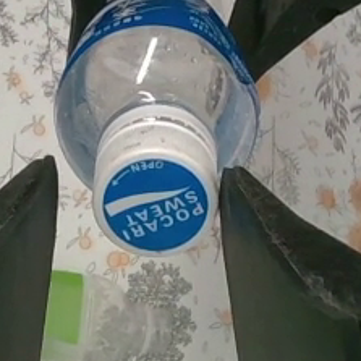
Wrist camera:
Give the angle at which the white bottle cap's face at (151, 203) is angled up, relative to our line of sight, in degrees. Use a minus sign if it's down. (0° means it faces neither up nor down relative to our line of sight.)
-29
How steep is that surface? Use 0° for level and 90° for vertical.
46°
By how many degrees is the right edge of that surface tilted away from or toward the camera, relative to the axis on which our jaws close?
1° toward the camera
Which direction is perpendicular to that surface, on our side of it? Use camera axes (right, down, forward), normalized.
[0.02, 0.46, -0.89]
